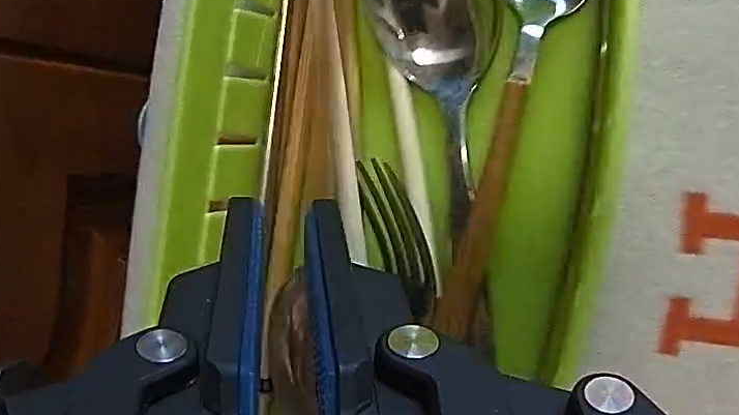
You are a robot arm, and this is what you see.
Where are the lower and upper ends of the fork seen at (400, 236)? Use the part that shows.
(431, 316) and (369, 156)
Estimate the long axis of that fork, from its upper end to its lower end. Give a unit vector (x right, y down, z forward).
[0.36, 0.93, -0.12]
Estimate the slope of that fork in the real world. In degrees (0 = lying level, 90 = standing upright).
1 degree.
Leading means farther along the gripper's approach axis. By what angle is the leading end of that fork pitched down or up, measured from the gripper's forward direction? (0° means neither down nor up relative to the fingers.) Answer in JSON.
{"direction": "up", "degrees": 52}
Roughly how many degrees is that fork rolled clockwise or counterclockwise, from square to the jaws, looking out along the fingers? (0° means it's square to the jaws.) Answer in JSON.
{"direction": "counterclockwise", "degrees": 23}
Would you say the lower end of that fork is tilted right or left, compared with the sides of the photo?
Right.
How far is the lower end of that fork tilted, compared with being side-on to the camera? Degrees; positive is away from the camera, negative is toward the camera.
-3
